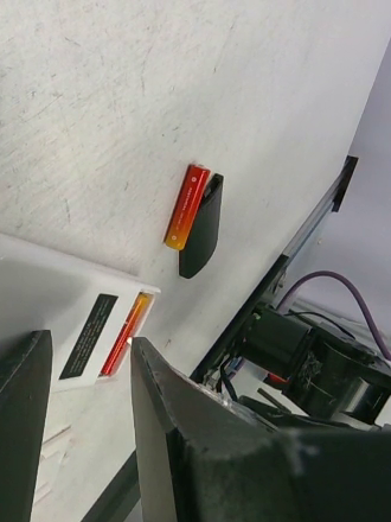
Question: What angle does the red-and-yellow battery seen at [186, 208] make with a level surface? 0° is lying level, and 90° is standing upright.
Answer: 1 degree

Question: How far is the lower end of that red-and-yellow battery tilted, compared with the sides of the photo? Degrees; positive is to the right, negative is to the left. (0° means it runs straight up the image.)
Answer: -18

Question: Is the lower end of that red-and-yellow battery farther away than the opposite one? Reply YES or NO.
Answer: YES

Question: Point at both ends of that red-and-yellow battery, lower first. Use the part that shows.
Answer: [173, 248] and [199, 166]

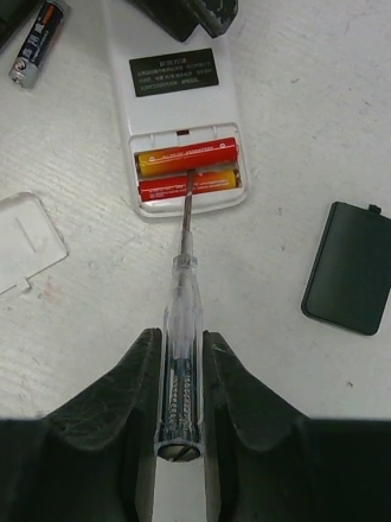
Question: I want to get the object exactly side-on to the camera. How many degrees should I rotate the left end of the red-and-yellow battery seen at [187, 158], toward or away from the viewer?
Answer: turn it 3 degrees away from the viewer

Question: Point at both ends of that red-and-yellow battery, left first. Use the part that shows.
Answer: [137, 169] and [237, 148]

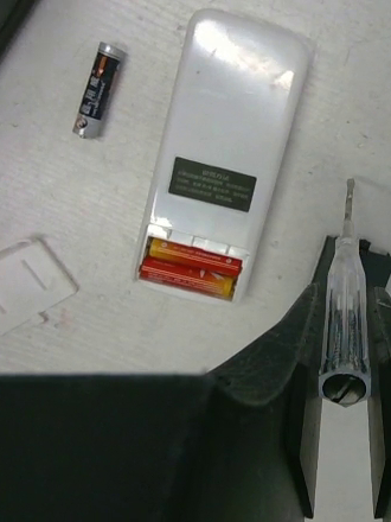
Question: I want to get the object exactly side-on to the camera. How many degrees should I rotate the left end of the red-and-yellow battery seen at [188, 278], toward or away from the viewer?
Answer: turn it 6 degrees toward the viewer

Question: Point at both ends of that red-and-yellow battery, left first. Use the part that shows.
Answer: [140, 267] and [233, 288]

